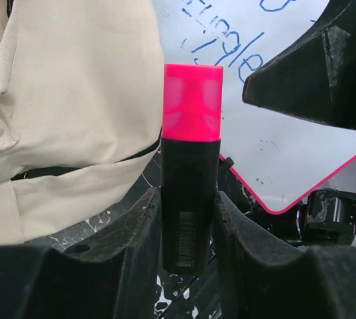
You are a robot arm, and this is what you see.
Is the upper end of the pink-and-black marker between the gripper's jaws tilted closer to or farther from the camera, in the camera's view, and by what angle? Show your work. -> Ends: upper (x=195, y=65); lower (x=183, y=273)
Axis, lower to upper (right, down, forward): x=0.05, y=-0.97, z=-0.25
Result: 18° closer.
